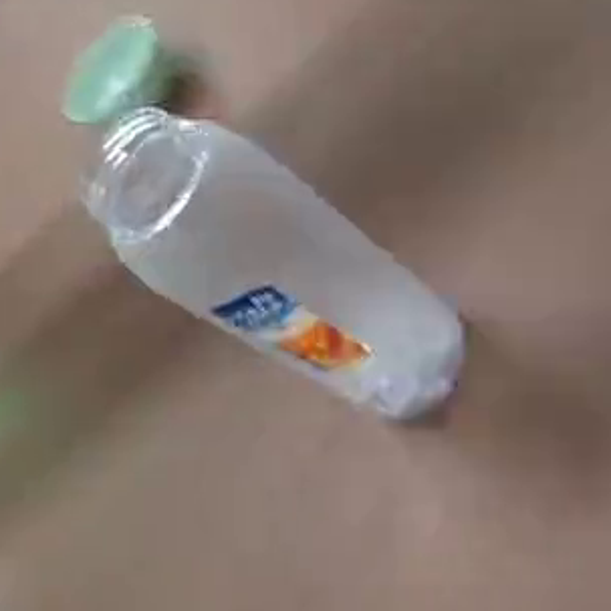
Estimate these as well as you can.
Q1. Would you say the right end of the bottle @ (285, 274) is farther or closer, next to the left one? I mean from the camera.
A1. Farther.

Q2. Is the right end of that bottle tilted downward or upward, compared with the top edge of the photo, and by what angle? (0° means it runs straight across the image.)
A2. 37° downward.

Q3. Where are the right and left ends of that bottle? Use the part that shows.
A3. (446, 396) and (104, 136)

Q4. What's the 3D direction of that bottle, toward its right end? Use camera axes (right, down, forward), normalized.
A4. [0.63, 0.47, 0.62]

